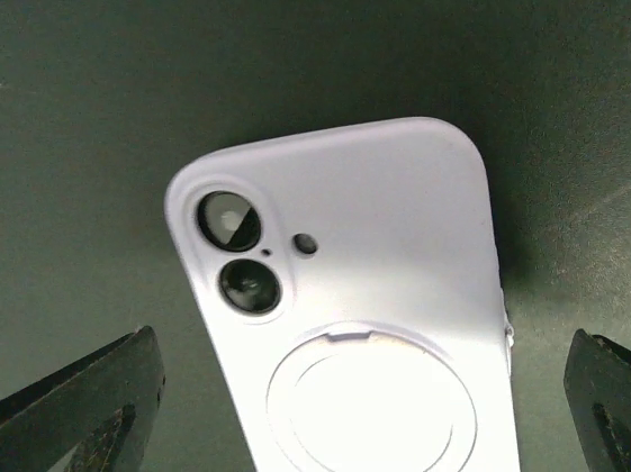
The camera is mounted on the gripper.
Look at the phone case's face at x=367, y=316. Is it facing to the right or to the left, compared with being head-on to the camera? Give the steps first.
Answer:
Normal (right, down, forward): x=-0.24, y=0.36, z=-0.90
Result: to the left
